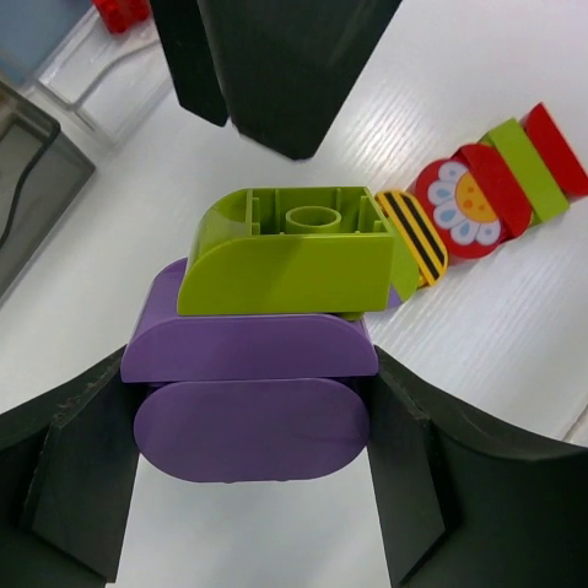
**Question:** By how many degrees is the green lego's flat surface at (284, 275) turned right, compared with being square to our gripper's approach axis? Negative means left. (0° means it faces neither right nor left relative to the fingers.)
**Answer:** 0

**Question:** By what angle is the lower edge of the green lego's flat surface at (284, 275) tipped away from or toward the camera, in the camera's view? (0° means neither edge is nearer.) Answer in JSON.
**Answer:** {"direction": "away", "degrees": 27}

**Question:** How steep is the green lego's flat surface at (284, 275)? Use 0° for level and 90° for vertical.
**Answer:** 34°

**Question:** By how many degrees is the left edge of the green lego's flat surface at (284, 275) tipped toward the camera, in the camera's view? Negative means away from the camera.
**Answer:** 2

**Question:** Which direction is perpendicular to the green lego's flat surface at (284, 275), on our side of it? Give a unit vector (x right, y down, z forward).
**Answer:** (0.04, 0.49, -0.87)

